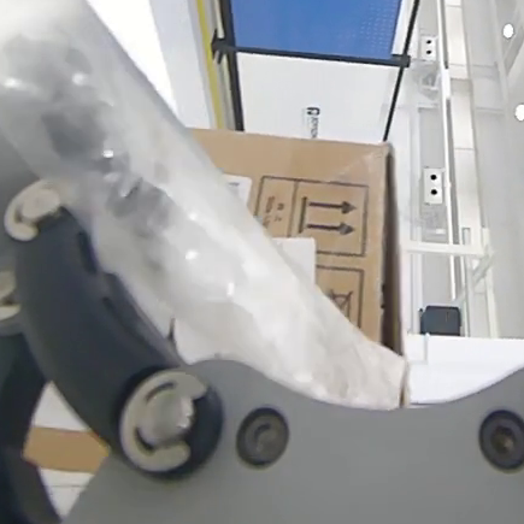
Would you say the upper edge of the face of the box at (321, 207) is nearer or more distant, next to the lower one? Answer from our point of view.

More distant.

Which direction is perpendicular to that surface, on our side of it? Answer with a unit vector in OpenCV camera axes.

(-0.03, -0.31, -0.95)

